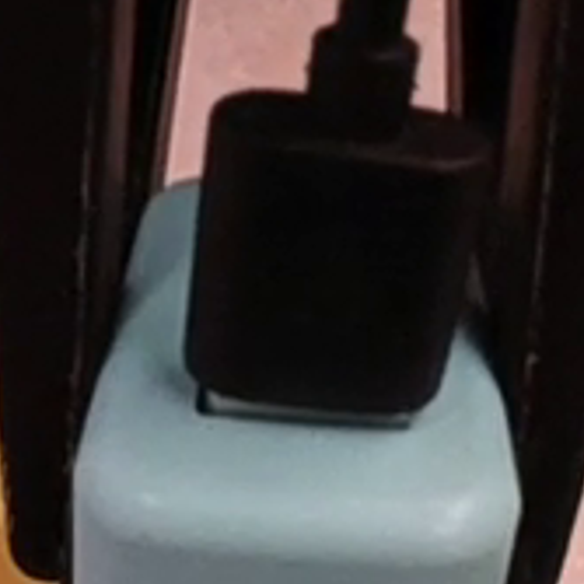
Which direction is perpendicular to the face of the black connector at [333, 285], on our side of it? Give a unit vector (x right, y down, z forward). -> [-0.02, 0.45, -0.89]
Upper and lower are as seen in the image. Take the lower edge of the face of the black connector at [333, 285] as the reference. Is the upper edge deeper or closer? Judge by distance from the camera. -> Closer
